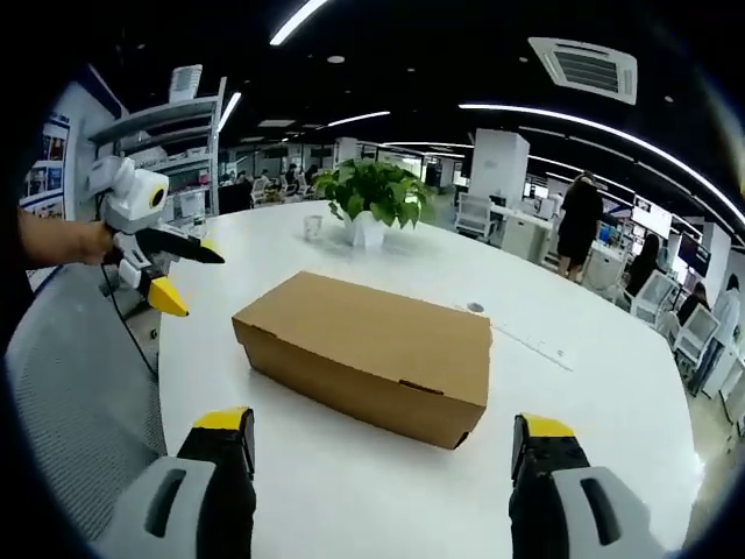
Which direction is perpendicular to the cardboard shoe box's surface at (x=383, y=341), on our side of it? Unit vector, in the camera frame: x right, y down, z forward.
x=0.06, y=-0.91, z=-0.42
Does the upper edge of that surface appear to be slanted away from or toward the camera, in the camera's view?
Away from the camera.
